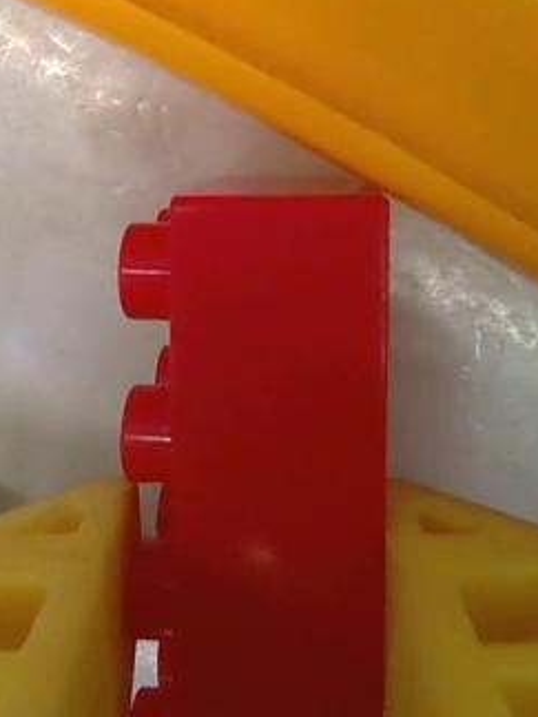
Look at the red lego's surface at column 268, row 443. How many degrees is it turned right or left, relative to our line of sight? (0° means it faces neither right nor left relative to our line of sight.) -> left by 4 degrees
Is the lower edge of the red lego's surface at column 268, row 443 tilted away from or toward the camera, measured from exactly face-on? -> away from the camera
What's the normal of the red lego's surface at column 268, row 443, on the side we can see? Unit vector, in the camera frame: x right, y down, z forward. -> [-0.07, 0.20, -0.98]
